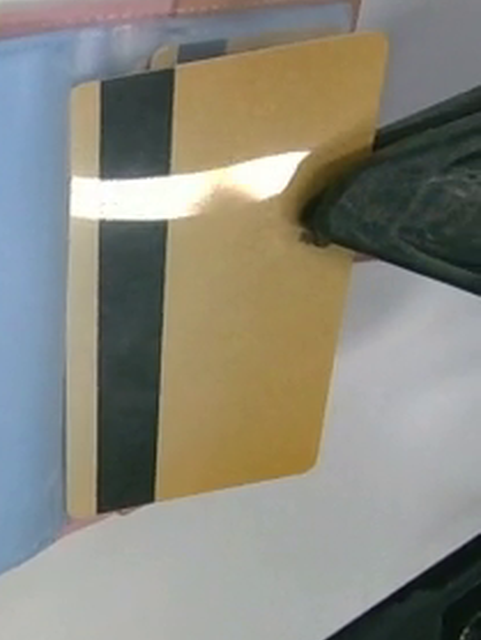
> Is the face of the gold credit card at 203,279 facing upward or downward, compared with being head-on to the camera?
Down
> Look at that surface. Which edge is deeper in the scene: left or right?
Right
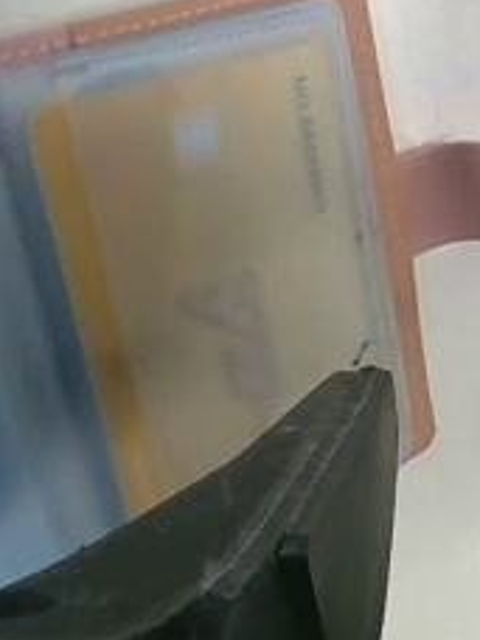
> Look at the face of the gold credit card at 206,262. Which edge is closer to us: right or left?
Left
